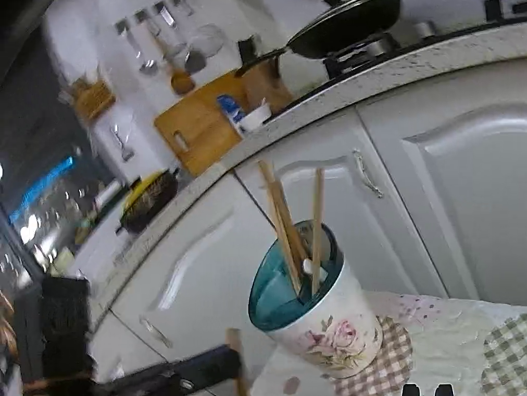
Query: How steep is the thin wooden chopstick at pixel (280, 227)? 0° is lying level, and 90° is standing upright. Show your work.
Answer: Ends: lower (300, 294); upper (263, 159)
Axis, upper to lower (right, down, forward): [0.28, 0.96, -0.07]
Up: [-0.60, -0.78, -0.18]
Result: 64 degrees
